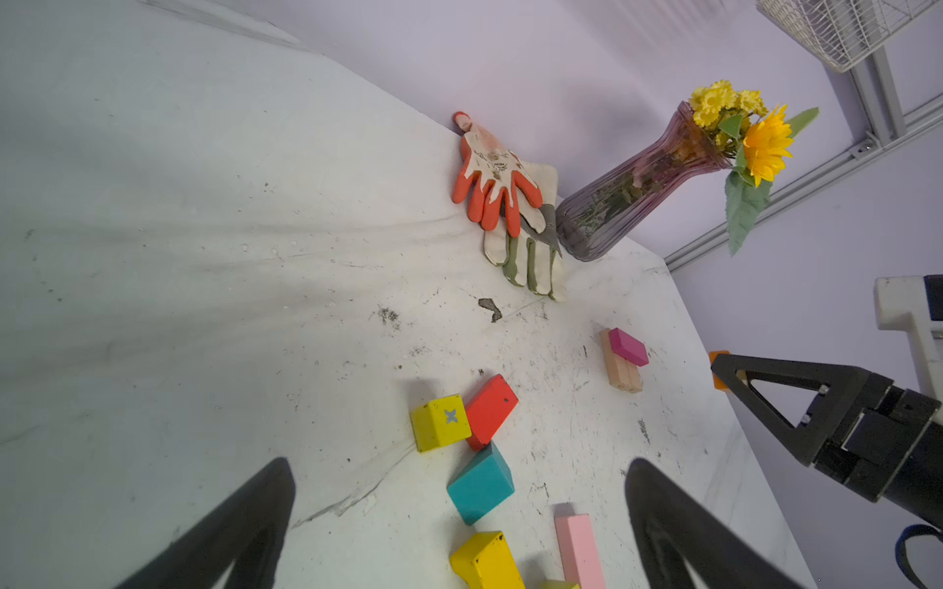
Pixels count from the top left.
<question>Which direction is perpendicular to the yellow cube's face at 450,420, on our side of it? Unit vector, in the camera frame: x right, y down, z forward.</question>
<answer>[0.58, -0.46, -0.67]</answer>
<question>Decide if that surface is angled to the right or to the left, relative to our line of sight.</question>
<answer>to the right</answer>
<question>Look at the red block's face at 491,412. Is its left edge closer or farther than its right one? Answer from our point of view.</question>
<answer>closer</answer>
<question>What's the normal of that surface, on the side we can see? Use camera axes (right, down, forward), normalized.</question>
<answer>[0.57, -0.48, -0.67]</answer>
